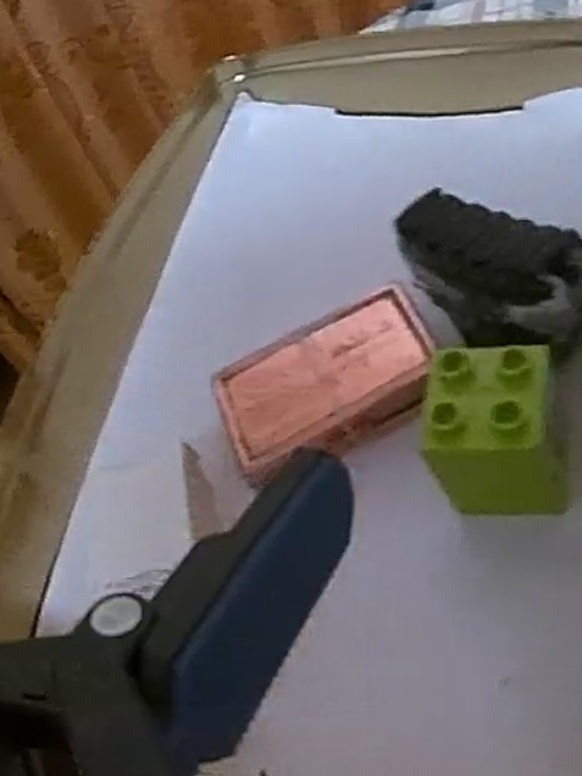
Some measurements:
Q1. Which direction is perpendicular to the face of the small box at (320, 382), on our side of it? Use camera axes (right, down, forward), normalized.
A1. x=-0.39, y=-0.50, z=-0.77

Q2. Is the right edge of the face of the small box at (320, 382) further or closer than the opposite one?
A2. Closer.

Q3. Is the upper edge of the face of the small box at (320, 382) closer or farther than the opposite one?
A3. Farther.

